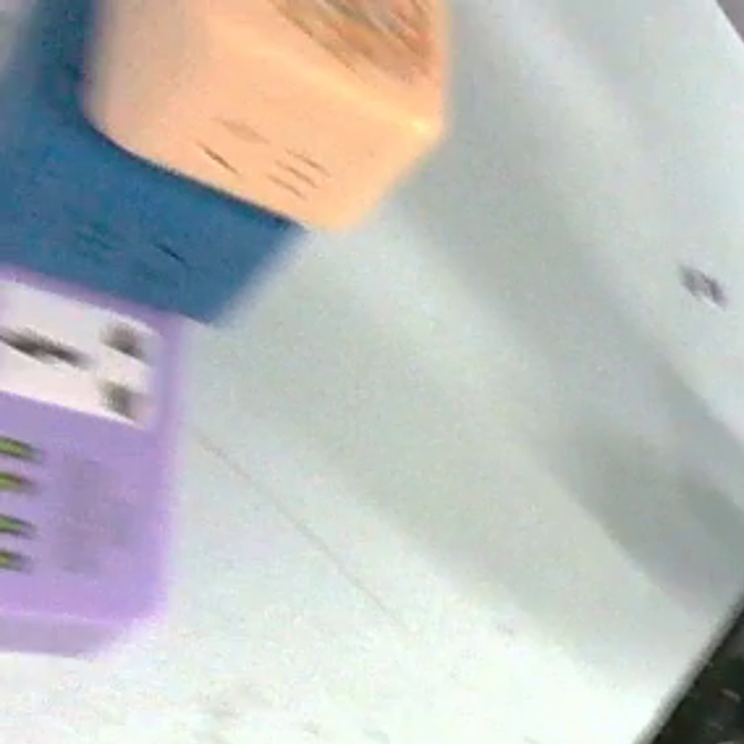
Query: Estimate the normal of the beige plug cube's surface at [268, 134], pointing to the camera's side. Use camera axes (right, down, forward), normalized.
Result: [-0.08, 0.86, -0.50]
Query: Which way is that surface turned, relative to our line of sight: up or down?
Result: down
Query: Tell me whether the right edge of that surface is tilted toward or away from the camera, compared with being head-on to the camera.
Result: toward
